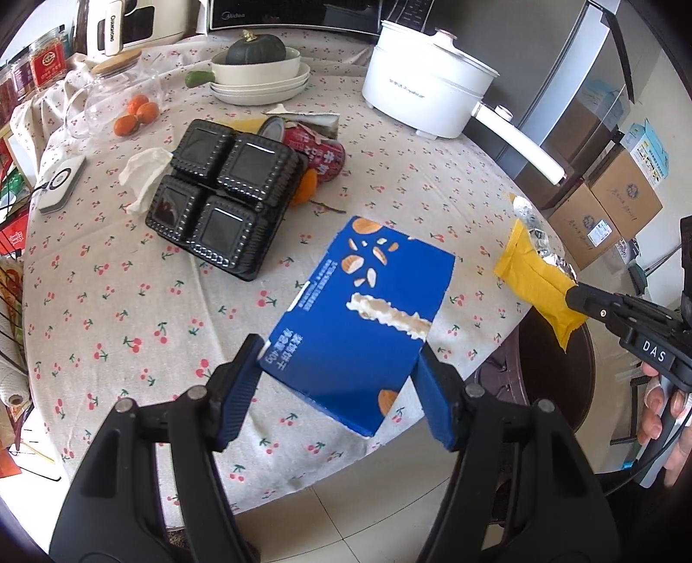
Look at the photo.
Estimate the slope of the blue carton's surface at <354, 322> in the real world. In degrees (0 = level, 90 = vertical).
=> 15°
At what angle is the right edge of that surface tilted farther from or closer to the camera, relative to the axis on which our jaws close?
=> 3° closer
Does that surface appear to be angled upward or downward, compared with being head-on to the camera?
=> Up
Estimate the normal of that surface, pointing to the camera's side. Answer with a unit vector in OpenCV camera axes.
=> [-0.01, -0.46, -0.89]
